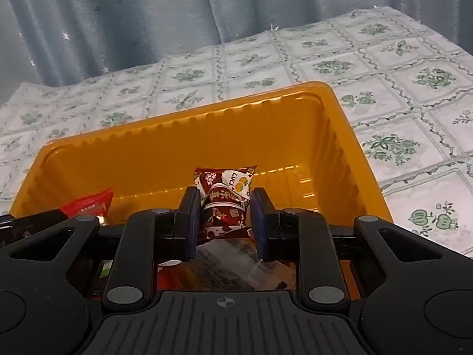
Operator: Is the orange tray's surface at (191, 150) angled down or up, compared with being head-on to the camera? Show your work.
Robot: Normal (right, down, forward): x=-0.02, y=0.55, z=-0.84
Result: down
